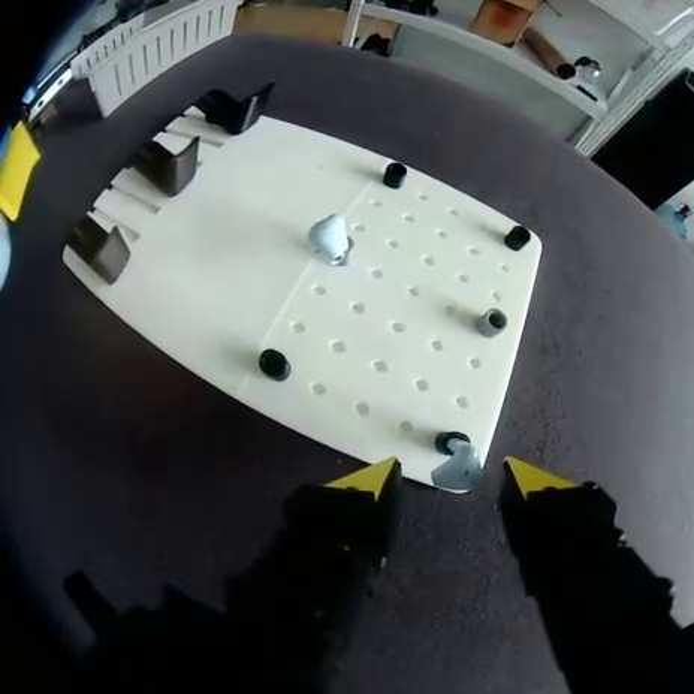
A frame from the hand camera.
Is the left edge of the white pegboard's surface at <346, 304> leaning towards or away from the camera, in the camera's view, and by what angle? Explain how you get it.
Normal (right, down, forward): [0.04, -0.27, -0.96]
Result: 3 degrees towards the camera.

